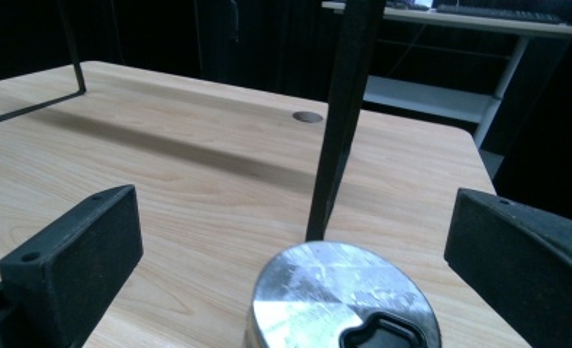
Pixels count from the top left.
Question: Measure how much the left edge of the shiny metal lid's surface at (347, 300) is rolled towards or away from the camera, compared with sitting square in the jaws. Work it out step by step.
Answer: Normal (right, down, forward): x=0.10, y=-0.82, z=-0.57
Line between the fingertips: x=1.00, y=0.01, z=0.08
Result: 3 deg towards

